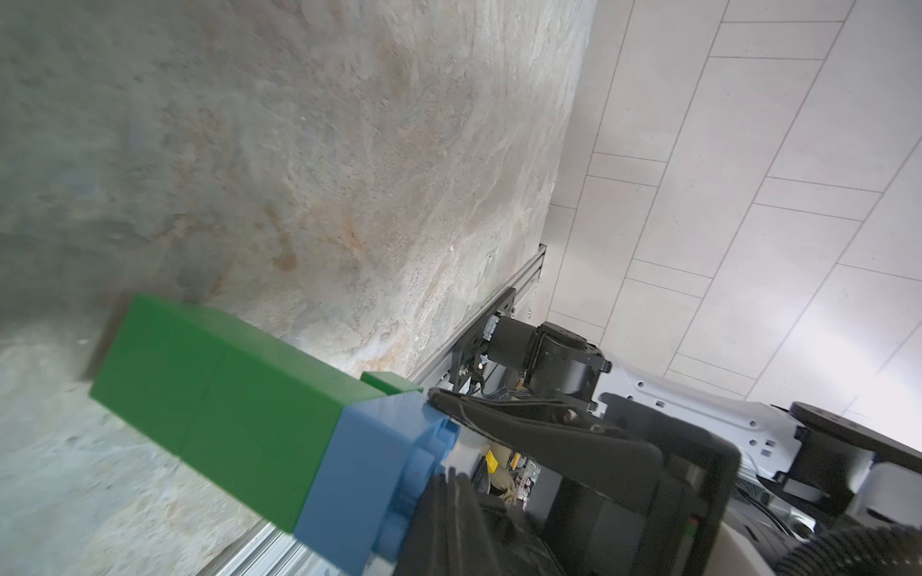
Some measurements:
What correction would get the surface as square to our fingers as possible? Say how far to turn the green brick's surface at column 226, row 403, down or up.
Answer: Turn it 41 deg down.
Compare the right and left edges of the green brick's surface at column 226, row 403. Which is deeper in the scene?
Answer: The left edge.
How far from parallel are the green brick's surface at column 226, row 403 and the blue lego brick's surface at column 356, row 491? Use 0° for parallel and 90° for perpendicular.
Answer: 6 deg.
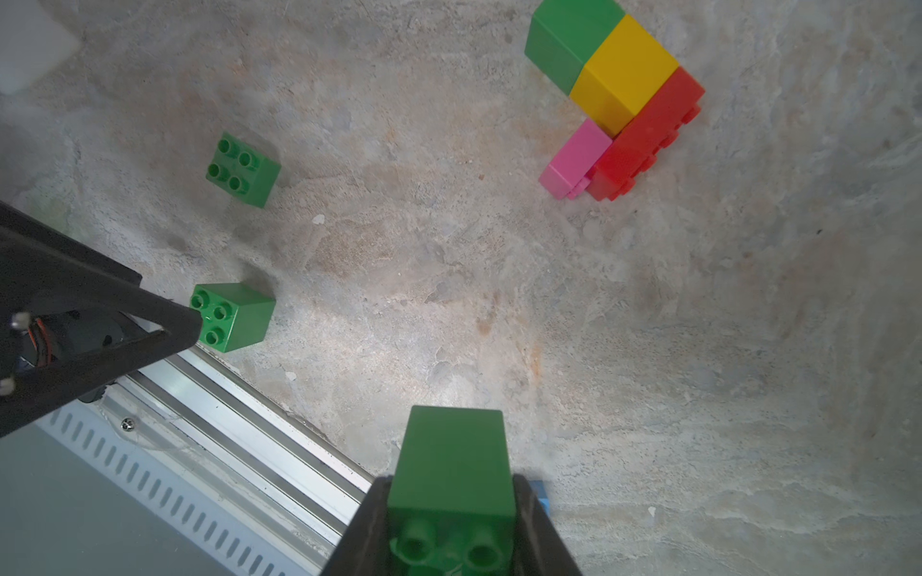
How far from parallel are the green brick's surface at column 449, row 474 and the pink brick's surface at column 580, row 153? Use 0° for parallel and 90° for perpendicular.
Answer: 77 deg.
